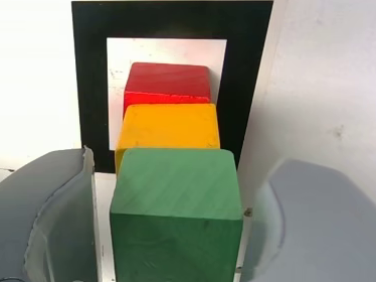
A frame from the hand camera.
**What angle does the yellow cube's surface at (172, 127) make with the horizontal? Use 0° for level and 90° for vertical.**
89 deg

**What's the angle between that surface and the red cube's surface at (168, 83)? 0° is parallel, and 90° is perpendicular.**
5 deg

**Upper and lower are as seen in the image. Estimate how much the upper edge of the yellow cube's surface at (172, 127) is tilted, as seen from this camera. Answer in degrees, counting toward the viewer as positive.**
-62

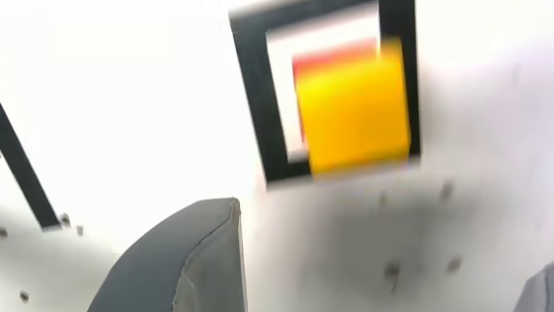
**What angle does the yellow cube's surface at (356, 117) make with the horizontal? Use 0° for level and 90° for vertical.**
2 deg

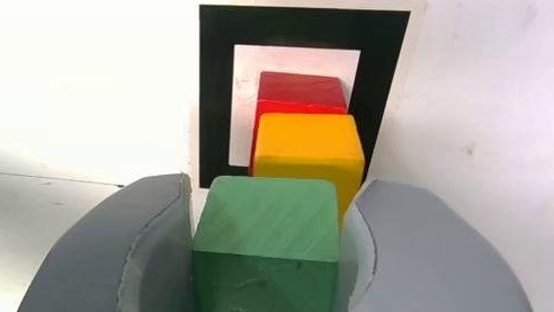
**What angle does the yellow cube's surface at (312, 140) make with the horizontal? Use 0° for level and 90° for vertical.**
85 deg

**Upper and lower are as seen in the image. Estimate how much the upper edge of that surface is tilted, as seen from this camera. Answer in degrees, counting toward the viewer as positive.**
-58

